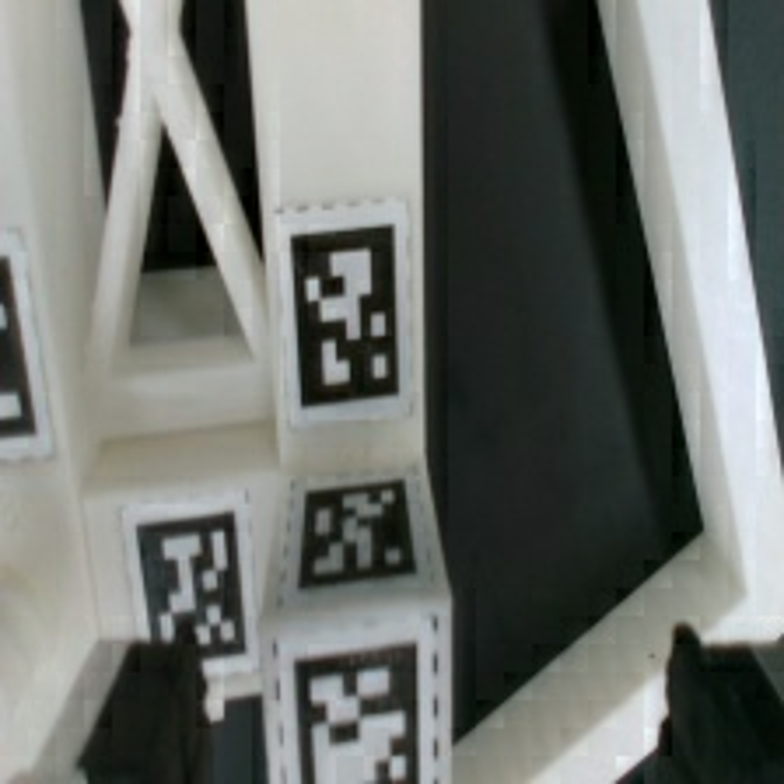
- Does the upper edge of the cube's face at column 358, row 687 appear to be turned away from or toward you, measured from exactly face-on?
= Toward.
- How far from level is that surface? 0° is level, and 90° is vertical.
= 2 deg.
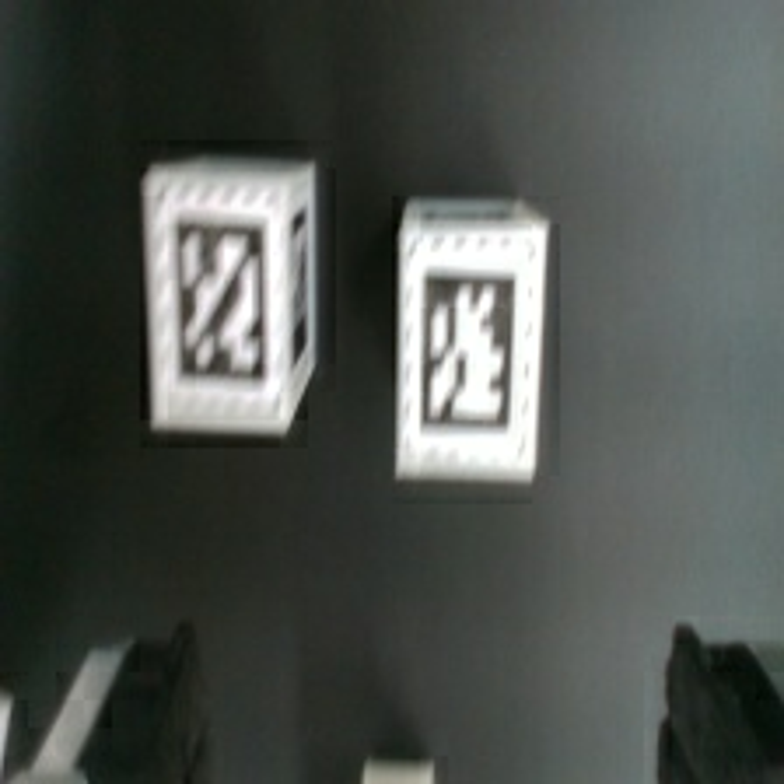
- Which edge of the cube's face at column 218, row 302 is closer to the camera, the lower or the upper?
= Upper.
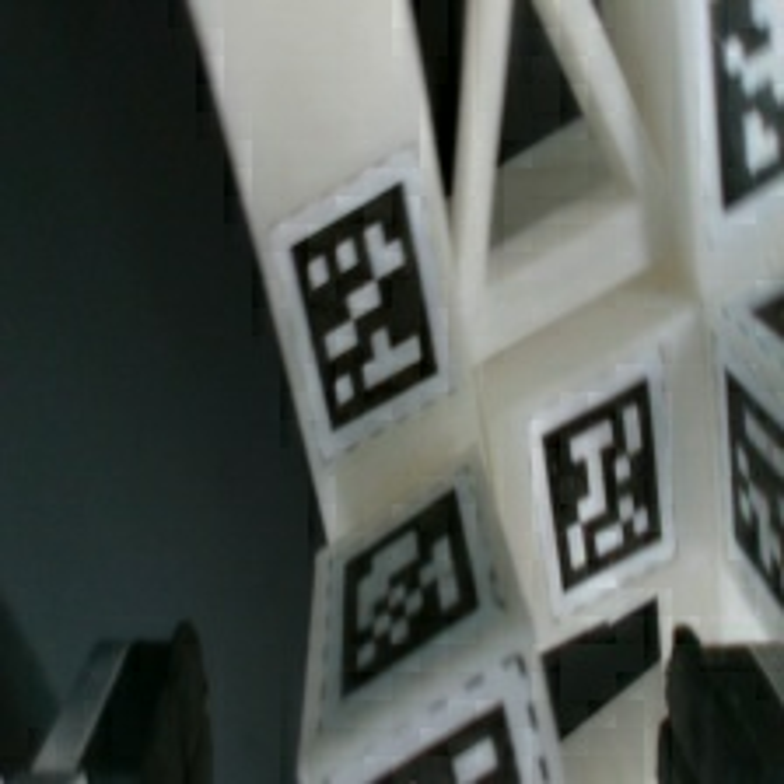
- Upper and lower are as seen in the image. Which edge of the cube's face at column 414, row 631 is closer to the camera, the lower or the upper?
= Lower.
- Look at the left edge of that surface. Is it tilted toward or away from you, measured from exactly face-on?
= Away.
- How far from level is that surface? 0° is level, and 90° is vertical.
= 87 deg.
